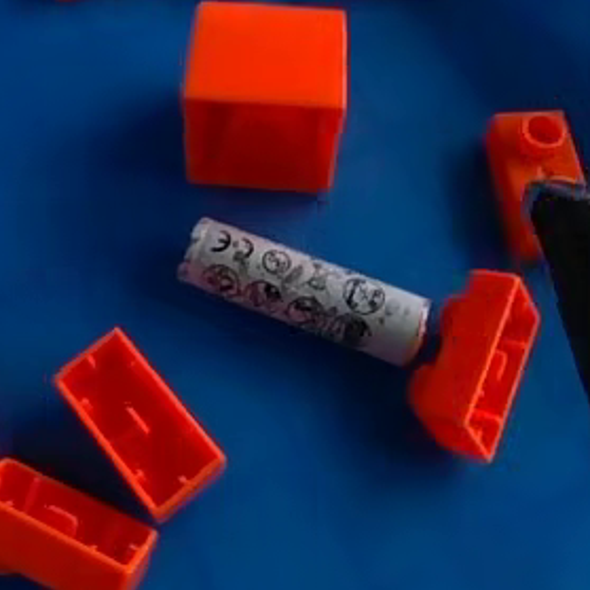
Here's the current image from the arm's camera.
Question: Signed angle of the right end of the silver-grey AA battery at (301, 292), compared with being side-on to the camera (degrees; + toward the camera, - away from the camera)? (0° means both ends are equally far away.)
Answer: 3

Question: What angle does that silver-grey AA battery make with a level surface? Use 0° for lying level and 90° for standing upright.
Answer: 1°

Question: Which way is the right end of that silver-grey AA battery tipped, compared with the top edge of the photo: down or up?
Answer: down

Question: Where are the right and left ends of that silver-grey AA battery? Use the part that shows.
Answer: (422, 339) and (187, 246)

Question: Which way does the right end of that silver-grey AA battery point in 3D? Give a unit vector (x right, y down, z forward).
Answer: x=0.93, y=0.36, z=-0.06

